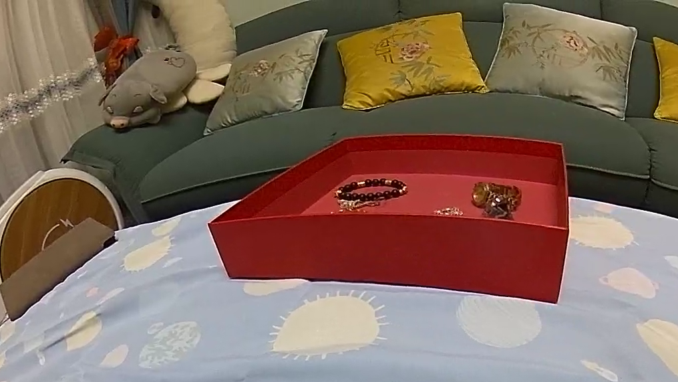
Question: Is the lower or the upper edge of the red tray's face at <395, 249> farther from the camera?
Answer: the lower edge

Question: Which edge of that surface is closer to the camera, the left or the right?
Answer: the right edge

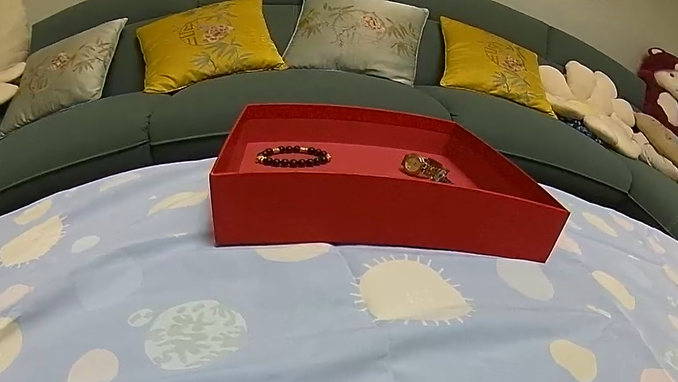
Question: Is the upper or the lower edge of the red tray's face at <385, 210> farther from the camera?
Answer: the lower edge

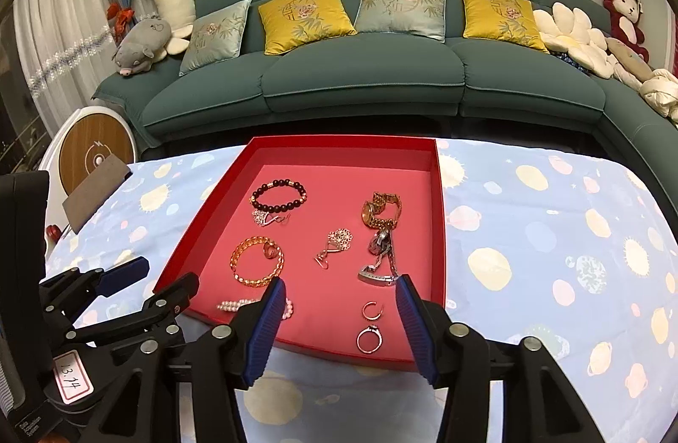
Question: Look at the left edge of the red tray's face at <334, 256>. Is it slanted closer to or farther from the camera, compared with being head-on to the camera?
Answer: farther from the camera

